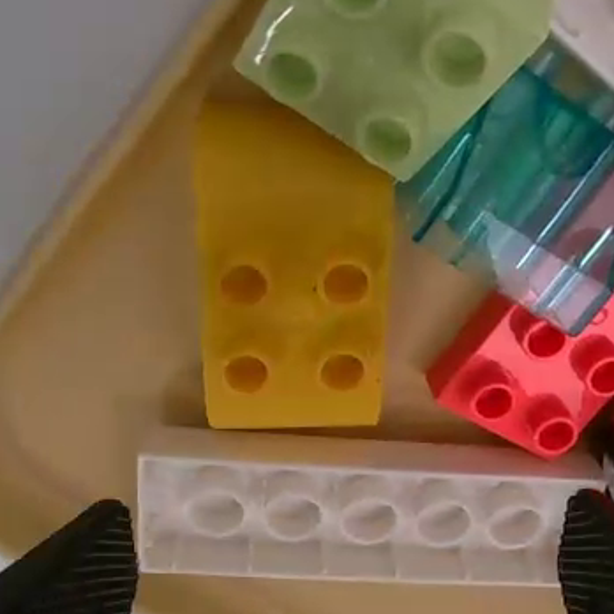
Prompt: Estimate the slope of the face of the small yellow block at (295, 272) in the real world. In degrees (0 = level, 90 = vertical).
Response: 2°

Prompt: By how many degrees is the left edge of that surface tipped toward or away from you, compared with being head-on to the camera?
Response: away by 3°

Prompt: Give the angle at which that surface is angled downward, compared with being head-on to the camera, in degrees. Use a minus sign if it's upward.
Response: 23

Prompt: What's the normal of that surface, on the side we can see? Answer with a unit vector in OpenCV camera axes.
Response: (-0.03, 0.43, -0.90)

